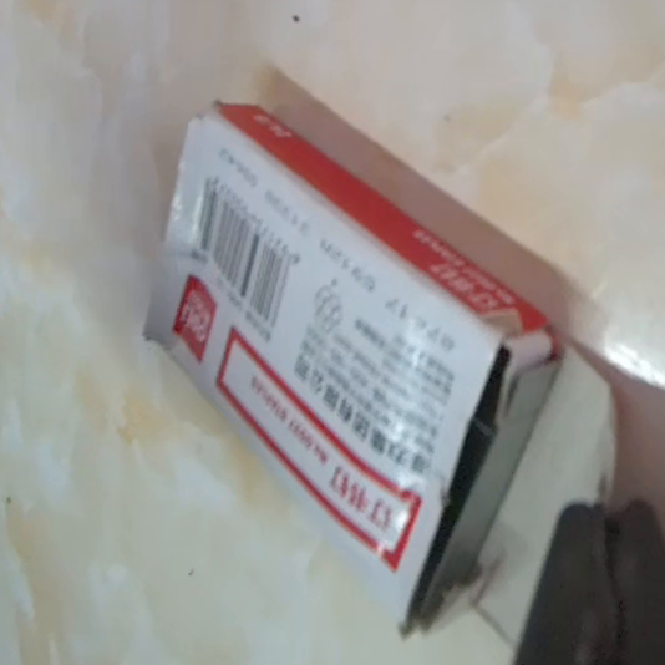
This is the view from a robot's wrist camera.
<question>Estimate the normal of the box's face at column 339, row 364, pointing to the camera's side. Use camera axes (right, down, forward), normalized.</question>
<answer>(-0.78, 0.18, -0.60)</answer>
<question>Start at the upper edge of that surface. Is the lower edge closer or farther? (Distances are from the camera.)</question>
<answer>farther</answer>
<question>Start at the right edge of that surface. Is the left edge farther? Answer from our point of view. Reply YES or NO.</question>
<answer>YES</answer>
